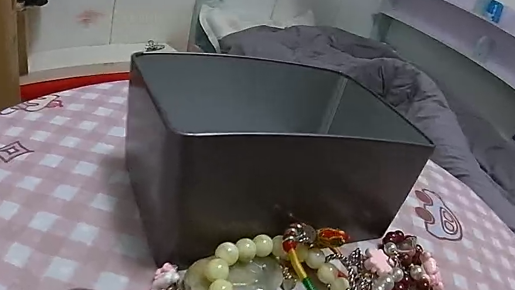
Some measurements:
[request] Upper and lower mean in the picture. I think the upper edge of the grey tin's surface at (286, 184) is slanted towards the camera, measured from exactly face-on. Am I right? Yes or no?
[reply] yes
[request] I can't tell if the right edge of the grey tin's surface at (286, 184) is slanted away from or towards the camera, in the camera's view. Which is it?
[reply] away from the camera
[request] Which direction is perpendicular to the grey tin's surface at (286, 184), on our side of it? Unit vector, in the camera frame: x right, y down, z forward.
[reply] x=0.41, y=0.52, z=-0.75
